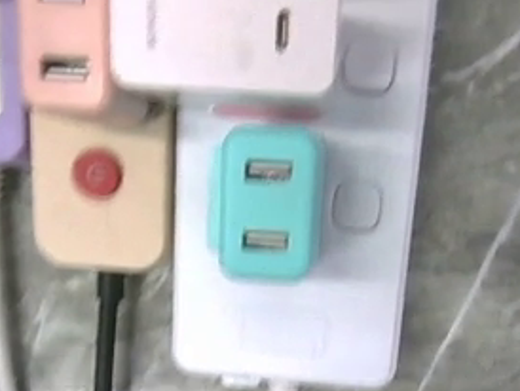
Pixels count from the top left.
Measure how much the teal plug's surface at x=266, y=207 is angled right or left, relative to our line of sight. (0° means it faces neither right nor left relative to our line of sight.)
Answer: left by 6°
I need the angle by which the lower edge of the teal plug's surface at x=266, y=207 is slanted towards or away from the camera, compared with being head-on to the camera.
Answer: away from the camera by 1°
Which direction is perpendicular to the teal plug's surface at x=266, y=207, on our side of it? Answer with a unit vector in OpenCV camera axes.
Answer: x=-0.11, y=0.01, z=-0.99
